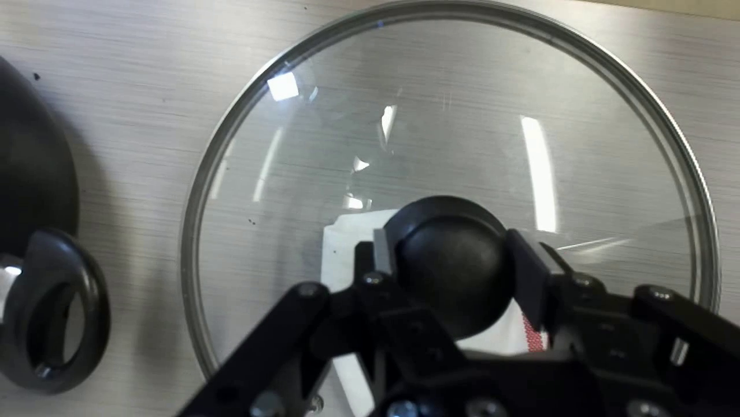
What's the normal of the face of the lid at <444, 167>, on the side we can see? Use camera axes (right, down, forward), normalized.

x=0.01, y=0.09, z=-1.00

